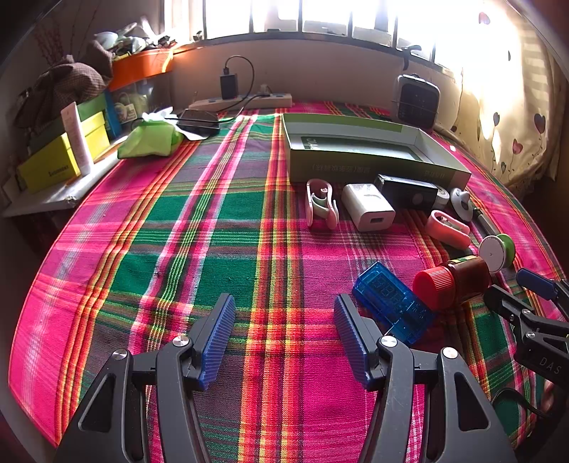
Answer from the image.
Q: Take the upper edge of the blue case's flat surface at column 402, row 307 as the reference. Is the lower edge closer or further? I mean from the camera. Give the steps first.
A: Normal (right, down, forward): [-0.22, -0.52, -0.82]
Result: Closer.
